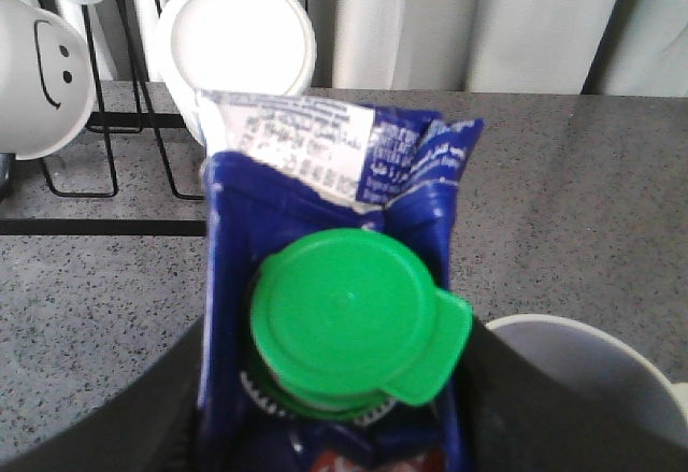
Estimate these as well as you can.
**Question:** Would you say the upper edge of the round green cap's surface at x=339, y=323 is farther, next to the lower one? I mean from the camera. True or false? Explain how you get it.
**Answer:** Normal (right, down, forward): x=-0.02, y=-0.33, z=-0.95
Result: True.

